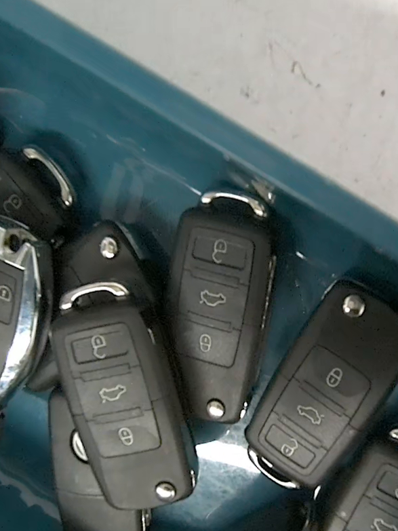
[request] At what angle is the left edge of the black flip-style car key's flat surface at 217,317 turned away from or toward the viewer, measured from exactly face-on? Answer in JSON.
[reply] {"direction": "away", "degrees": 17}
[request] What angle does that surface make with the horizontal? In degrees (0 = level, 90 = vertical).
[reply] 1°
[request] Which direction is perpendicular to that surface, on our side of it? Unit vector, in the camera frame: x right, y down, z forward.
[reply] x=-0.32, y=0.06, z=-0.94
